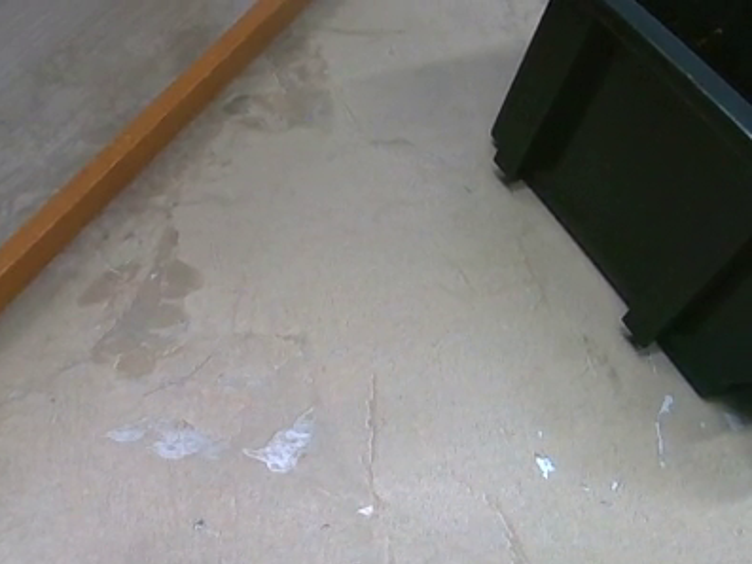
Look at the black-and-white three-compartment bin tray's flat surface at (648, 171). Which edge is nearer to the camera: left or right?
Right.
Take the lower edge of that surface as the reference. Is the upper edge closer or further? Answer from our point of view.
Closer.
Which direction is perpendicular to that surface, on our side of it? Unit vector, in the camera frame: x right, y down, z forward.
[-0.89, 0.29, -0.35]
